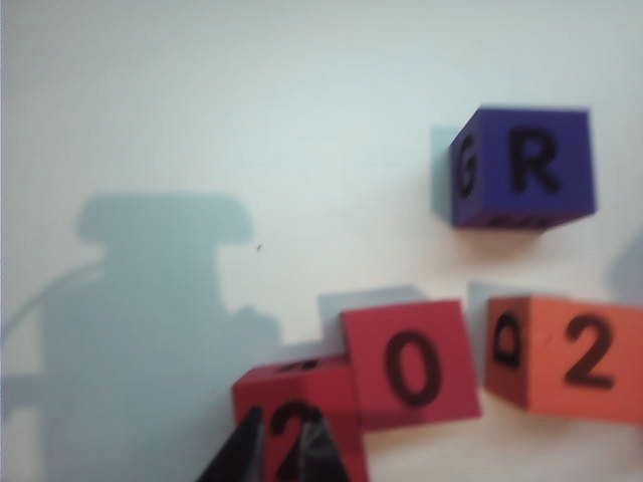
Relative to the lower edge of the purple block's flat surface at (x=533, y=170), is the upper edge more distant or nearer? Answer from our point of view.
More distant
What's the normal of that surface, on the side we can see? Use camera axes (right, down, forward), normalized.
x=-0.01, y=-0.15, z=-0.99
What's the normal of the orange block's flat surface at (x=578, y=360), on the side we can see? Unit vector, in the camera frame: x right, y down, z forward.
x=0.00, y=-0.16, z=-0.99
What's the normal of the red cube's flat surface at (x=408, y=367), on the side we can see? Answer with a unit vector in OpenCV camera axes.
x=0.00, y=-0.16, z=-0.99
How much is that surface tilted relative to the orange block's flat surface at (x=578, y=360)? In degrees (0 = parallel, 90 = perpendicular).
0 degrees
